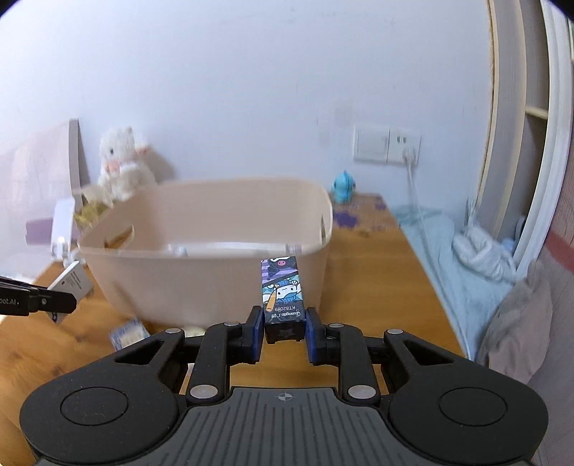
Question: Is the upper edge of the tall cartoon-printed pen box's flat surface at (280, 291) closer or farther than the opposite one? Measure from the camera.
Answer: farther

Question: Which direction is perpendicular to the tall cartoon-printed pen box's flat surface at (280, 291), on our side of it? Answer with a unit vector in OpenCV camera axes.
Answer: [-0.13, -0.79, -0.61]

